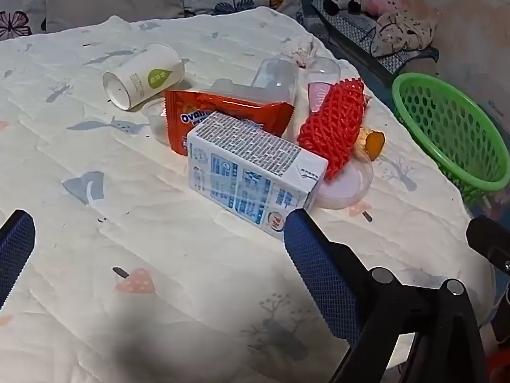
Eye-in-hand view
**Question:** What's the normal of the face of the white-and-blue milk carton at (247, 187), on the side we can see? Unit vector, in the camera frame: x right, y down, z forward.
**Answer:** x=-0.50, y=0.60, z=-0.62

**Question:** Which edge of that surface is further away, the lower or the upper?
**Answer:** lower

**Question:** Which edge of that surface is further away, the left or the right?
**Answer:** left

